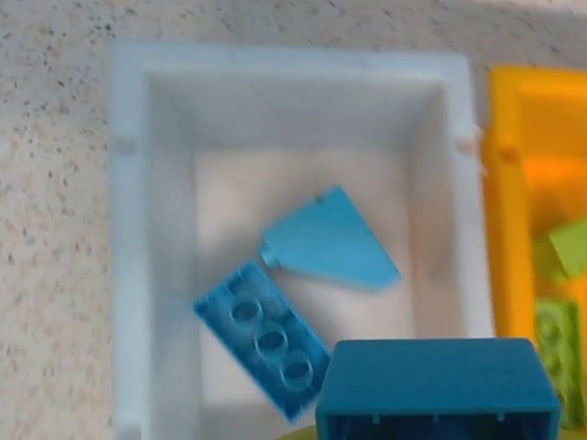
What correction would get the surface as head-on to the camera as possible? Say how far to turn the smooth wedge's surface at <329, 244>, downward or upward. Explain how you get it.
Normal (right, down, forward): (0.02, -0.18, -0.98)
Result: Turn it 8° down.
